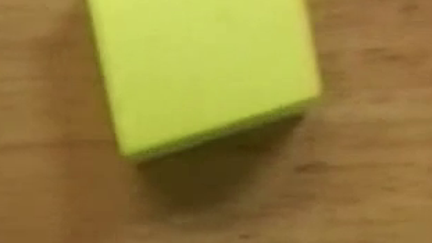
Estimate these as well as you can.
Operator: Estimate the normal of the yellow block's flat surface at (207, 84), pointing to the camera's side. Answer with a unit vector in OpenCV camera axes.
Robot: [0.15, -0.07, -0.99]
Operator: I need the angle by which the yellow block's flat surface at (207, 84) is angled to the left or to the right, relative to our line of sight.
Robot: right by 8°
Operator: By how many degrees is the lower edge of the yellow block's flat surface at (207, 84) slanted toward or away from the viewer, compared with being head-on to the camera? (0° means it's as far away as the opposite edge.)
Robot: toward by 6°
